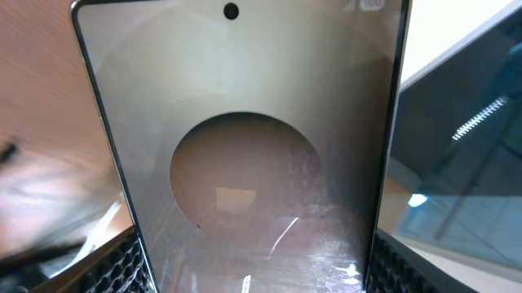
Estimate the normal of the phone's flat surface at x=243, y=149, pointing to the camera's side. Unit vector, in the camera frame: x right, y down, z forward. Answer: x=-0.03, y=0.32, z=-0.95
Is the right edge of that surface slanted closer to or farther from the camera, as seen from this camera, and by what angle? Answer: 6° closer
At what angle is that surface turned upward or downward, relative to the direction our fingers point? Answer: 7° up
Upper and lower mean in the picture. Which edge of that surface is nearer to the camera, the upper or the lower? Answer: Upper
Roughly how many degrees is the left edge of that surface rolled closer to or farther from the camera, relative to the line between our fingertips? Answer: 1° farther
